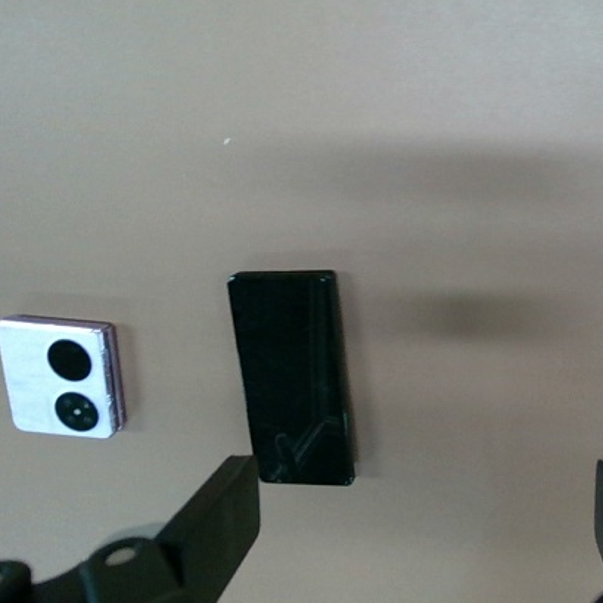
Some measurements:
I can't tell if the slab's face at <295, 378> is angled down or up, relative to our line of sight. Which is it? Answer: Down.
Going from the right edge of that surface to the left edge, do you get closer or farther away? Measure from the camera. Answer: Farther away.
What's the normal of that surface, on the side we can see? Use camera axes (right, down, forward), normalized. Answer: [-0.33, 0.33, -0.89]
